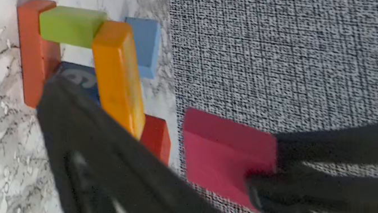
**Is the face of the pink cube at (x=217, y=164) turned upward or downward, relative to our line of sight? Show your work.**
Normal (right, down, forward): (-0.24, 0.63, -0.73)
Result: Downward

